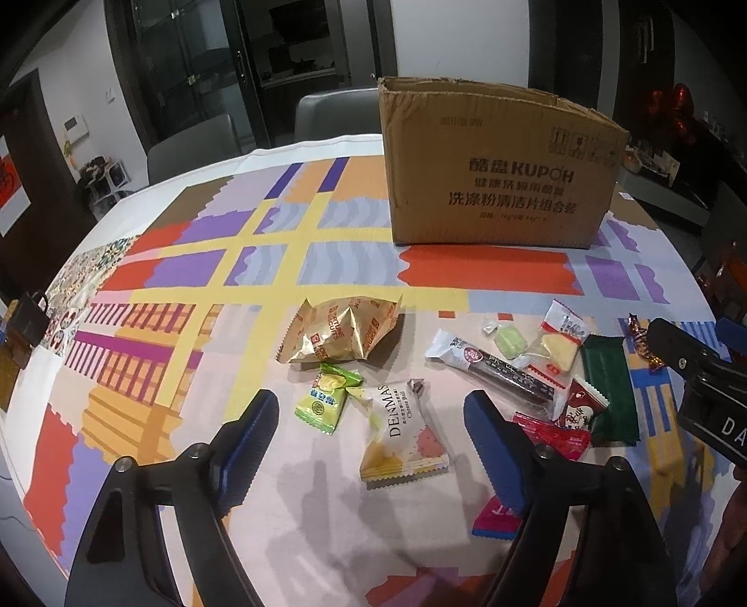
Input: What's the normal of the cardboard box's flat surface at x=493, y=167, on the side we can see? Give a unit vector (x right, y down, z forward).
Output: x=-0.04, y=0.78, z=-0.63
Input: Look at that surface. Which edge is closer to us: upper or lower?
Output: the upper edge
